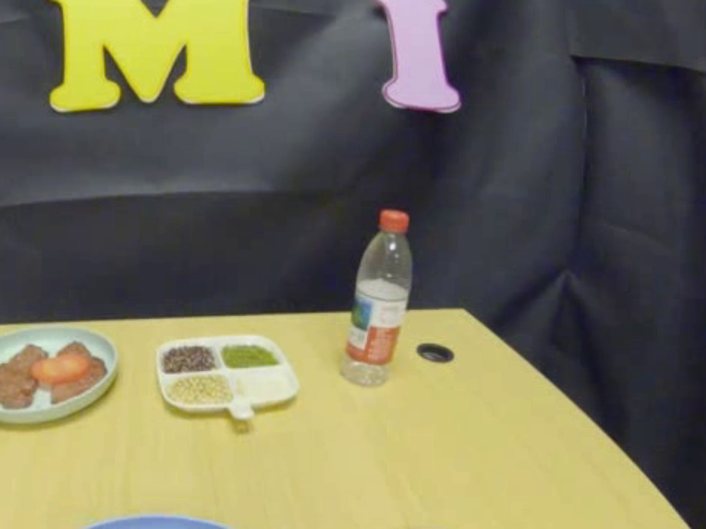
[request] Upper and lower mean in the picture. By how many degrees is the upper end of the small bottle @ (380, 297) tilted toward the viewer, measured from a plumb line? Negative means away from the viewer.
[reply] -7
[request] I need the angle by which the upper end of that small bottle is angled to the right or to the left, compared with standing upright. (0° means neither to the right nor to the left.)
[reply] right by 1°
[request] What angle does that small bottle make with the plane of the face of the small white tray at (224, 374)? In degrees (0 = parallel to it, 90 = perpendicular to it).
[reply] 82°
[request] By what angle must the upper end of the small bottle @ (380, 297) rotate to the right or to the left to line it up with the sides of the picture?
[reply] turn it left by 10°
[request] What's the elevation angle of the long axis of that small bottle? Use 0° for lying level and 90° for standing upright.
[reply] 83°
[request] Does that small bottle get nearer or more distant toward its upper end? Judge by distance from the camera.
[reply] nearer
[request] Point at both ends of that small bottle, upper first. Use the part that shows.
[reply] (393, 209) and (361, 384)
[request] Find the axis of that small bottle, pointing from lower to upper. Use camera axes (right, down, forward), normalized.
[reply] x=0.14, y=-0.98, z=-0.16
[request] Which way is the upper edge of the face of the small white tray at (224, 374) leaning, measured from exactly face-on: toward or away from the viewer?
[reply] away
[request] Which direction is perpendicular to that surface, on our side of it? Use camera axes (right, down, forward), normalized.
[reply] x=0.12, y=-0.95, z=-0.30
